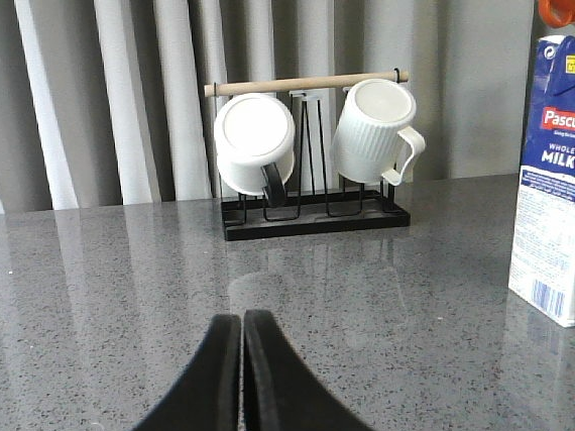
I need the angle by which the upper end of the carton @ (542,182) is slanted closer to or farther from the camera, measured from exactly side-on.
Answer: 6 degrees closer to the camera
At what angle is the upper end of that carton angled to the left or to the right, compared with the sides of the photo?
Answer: 3 degrees to the right
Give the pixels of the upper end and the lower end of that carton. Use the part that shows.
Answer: (549,36) and (534,322)
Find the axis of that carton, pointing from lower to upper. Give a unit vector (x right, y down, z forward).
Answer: x=-0.03, y=-0.99, z=-0.16
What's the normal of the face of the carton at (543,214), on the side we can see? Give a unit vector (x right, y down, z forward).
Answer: x=-0.99, y=0.05, z=-0.15
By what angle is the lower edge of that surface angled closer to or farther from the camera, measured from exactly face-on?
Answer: 5 degrees farther from the camera
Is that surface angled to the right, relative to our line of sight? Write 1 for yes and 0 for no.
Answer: 0
